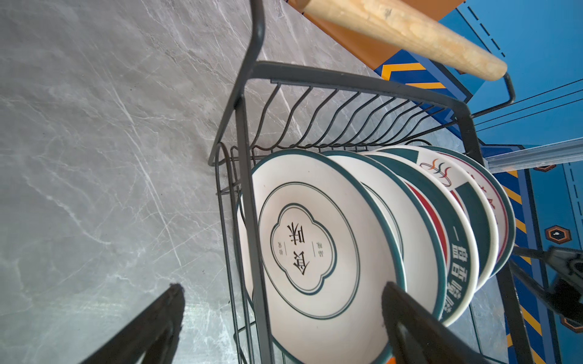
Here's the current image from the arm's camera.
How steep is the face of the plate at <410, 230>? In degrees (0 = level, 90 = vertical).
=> 55 degrees
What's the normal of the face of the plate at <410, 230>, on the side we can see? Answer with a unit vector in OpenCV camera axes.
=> [-0.41, -0.27, -0.87]
